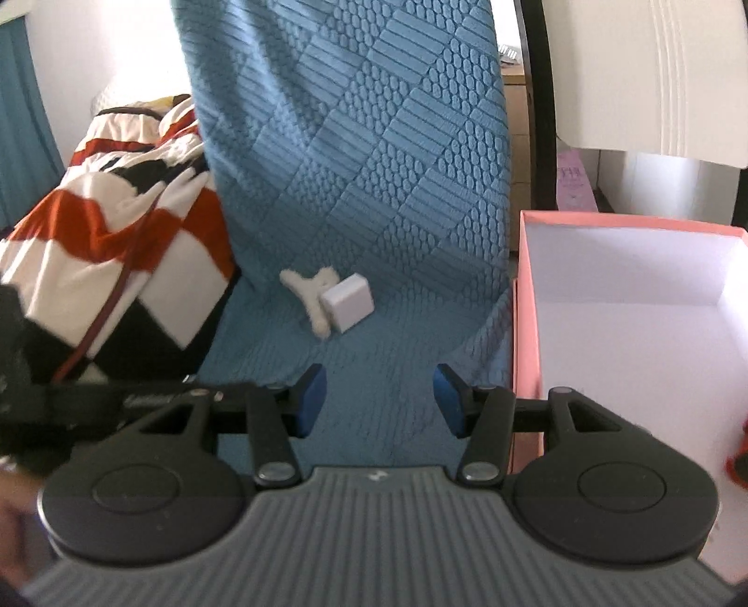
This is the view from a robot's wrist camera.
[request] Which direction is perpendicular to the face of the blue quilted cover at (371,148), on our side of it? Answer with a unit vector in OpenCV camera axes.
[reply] (-0.26, 0.58, -0.77)
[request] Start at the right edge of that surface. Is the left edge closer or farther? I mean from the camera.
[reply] farther
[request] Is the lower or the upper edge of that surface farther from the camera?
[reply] lower
